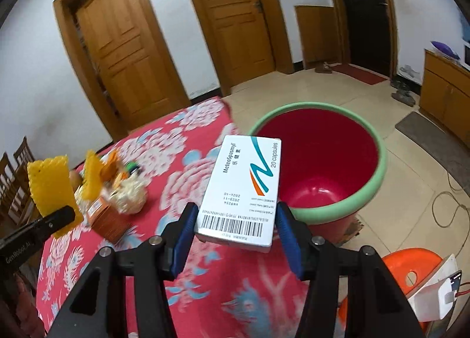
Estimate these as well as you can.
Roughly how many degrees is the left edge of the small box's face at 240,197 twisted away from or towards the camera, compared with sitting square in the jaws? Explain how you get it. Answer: Normal (right, down, forward): (-0.06, -0.60, -0.80)
Line between the fingertips: (1.00, 0.00, 0.00)
Result: 4 degrees away
